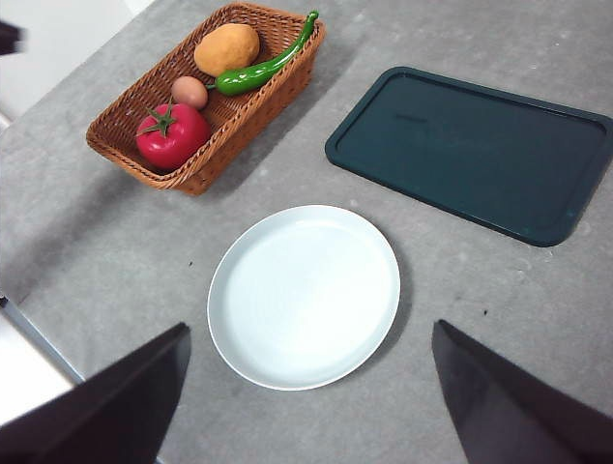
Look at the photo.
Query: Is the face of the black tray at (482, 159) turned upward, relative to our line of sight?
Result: yep
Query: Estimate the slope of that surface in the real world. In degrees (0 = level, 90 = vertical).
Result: 1 degree
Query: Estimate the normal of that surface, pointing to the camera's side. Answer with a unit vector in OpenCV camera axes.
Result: [-0.26, -0.53, -0.81]
